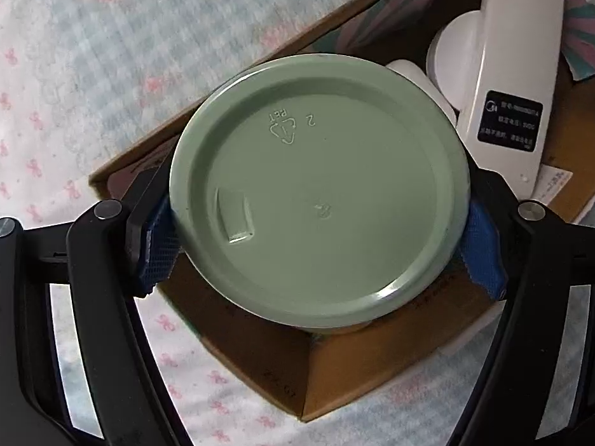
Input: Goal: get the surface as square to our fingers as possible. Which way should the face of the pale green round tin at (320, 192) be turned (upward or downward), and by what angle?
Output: Turn it down by 22°
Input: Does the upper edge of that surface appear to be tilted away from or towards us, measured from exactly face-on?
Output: Towards
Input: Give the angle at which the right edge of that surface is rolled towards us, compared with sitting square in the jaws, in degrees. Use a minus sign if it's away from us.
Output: -1
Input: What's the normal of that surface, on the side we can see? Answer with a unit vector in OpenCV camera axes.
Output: (-0.03, 0.36, -0.93)
